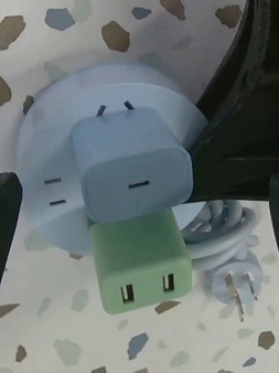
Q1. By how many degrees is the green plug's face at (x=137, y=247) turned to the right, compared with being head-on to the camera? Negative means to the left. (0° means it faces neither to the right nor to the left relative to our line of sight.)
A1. -12

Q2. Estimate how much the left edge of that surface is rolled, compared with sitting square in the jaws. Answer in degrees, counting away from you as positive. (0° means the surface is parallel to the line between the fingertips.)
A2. 7

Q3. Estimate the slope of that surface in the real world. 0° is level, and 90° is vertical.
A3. 76 deg.

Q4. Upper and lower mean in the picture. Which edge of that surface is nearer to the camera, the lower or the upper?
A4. Lower.

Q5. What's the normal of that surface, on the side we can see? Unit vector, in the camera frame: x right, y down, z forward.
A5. x=-0.14, y=-0.78, z=-0.61

